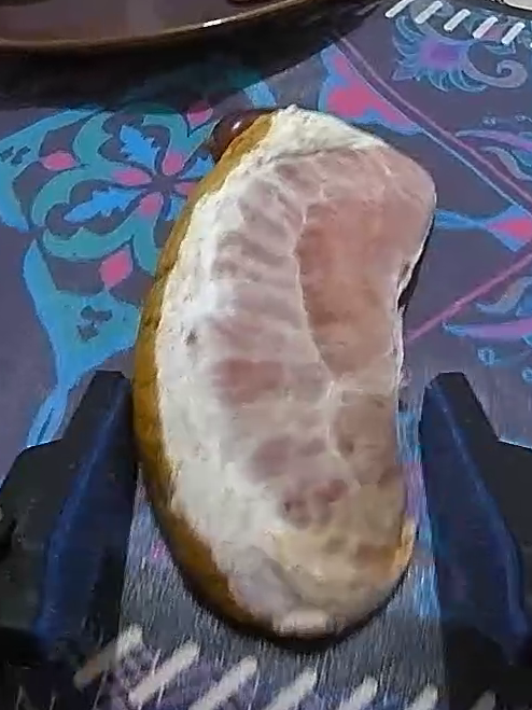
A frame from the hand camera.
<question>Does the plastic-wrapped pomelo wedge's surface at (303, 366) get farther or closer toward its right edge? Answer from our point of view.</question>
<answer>Farther</answer>
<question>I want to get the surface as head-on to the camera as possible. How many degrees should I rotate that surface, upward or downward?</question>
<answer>Turn it down by 23°</answer>
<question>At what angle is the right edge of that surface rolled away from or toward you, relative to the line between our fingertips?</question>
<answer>Away by 21°</answer>
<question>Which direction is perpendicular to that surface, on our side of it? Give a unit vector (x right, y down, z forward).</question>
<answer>(0.35, -0.37, -0.86)</answer>
